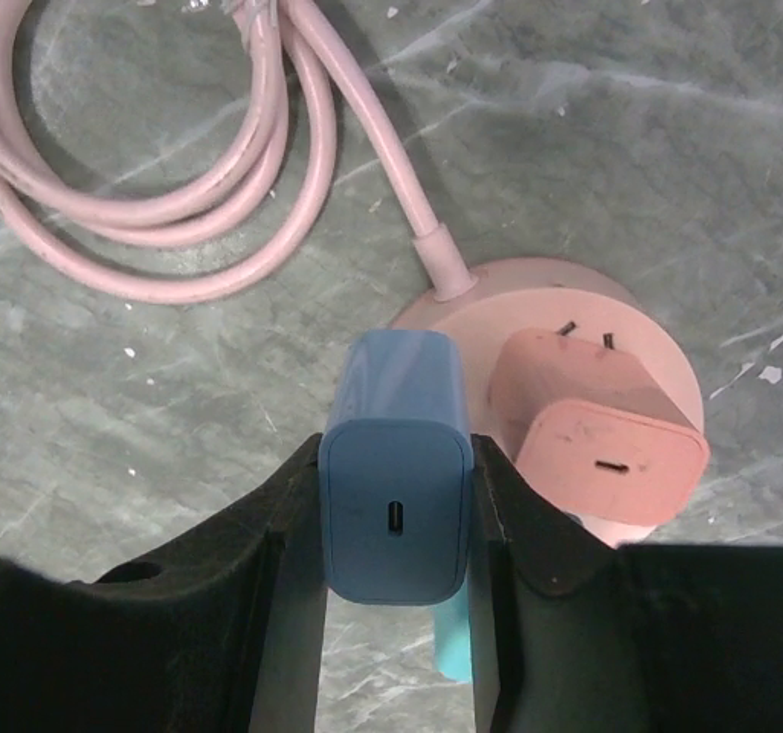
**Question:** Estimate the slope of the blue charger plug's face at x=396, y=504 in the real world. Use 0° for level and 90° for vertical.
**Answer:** 5 degrees

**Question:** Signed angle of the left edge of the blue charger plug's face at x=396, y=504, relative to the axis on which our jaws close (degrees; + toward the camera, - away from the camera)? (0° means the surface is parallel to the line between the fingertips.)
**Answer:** 0

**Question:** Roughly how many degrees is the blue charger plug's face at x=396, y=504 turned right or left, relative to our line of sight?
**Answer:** left by 3 degrees

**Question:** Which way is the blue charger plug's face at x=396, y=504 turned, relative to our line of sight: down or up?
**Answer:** down

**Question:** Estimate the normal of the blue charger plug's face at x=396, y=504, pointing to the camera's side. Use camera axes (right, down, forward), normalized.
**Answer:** x=-0.06, y=0.36, z=-0.93

